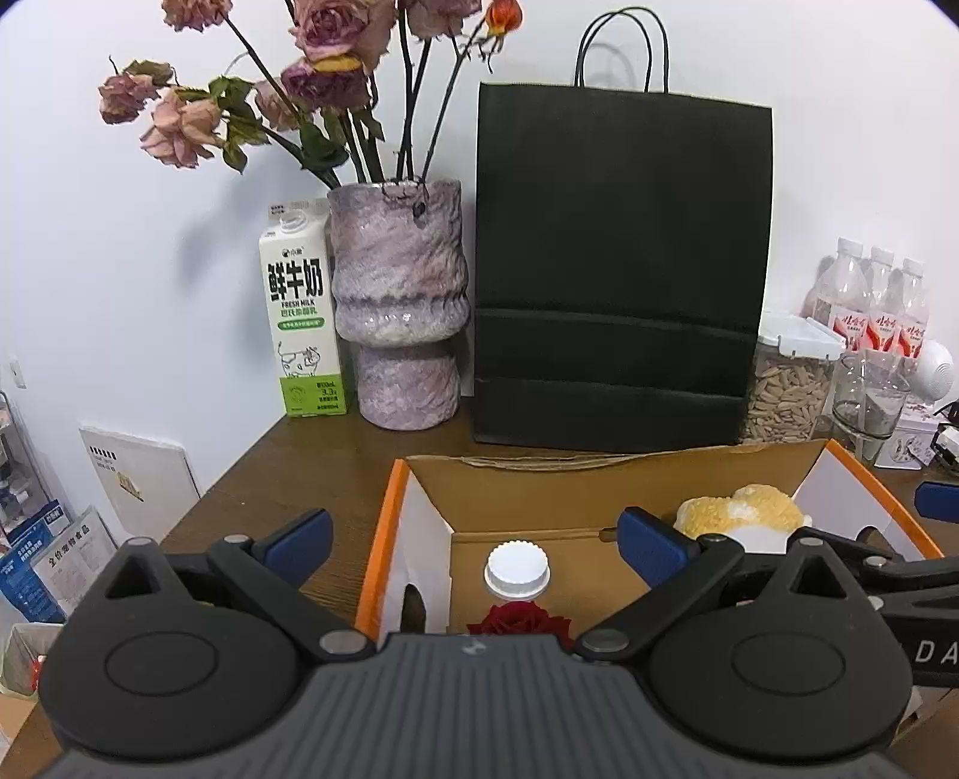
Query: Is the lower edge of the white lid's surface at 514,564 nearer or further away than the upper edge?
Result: Nearer
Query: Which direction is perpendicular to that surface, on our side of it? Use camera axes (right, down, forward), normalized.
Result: [-0.03, -0.88, -0.48]
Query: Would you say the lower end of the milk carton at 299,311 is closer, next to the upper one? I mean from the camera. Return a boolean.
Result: False
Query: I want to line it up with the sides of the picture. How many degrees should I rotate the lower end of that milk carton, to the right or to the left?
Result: Turn it 6° left
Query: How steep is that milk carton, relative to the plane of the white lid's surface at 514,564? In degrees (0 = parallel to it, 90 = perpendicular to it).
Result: 84°
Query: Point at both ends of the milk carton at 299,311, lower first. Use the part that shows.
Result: 314,418 and 290,203
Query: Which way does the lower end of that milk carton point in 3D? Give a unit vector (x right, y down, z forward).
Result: [0.00, 0.92, 0.39]
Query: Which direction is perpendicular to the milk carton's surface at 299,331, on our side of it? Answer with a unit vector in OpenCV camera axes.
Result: [0.08, 0.40, -0.91]
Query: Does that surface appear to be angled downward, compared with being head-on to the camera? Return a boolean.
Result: True
